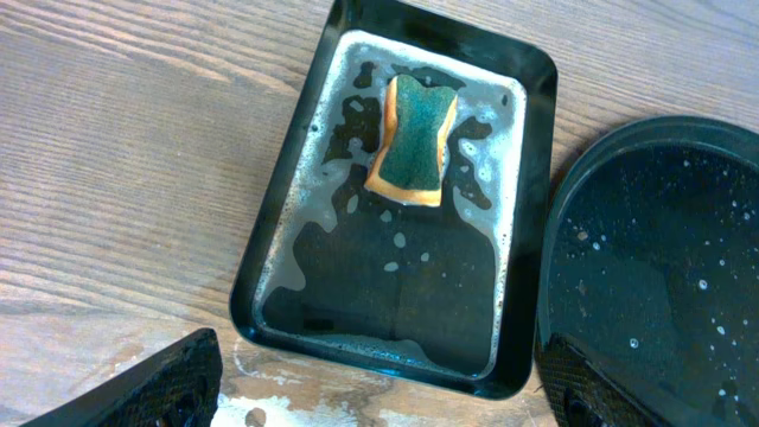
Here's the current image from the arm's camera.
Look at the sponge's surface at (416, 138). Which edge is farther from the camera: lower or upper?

upper

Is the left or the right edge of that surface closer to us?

left

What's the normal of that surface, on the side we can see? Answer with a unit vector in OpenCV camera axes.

[0.15, -0.27, -0.95]

